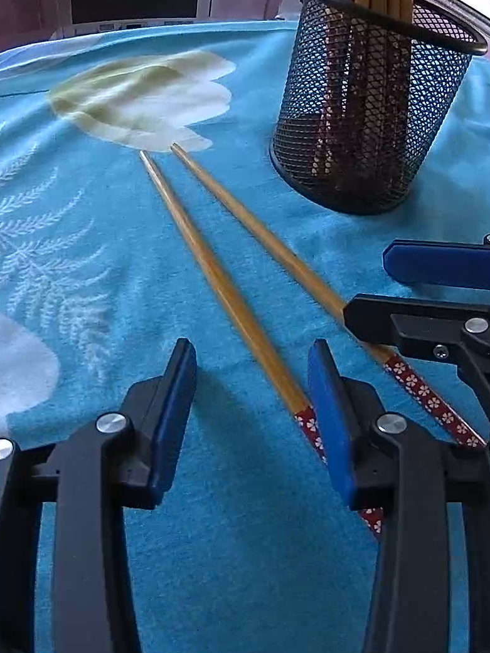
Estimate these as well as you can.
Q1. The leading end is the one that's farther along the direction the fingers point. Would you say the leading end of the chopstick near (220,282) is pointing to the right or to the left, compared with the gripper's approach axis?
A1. left

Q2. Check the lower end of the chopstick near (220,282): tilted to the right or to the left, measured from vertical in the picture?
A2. right

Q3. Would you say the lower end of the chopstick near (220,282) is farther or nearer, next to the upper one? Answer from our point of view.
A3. nearer

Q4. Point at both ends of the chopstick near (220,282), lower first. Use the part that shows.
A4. (303,411) and (141,150)

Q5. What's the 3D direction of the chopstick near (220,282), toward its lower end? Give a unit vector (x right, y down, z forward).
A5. (0.50, 0.80, -0.34)

